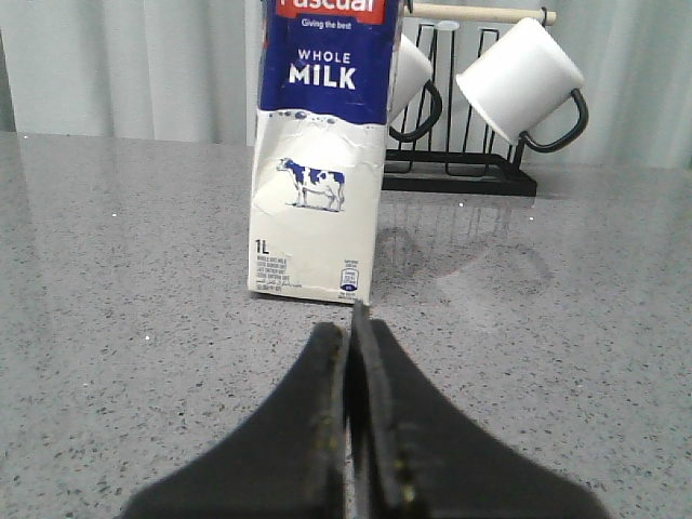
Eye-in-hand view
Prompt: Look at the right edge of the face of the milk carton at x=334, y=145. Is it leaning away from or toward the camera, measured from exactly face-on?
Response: Toward

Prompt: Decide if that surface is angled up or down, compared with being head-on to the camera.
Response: Down

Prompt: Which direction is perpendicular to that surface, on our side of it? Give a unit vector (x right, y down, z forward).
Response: (-0.15, 0.37, -0.92)

